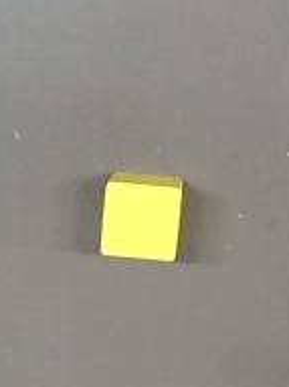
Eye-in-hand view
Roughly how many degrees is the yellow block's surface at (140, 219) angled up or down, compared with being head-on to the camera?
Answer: down by 10°
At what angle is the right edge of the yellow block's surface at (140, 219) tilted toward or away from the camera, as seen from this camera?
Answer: toward by 4°
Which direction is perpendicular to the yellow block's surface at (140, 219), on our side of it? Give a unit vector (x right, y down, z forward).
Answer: [-0.07, 0.13, -0.99]
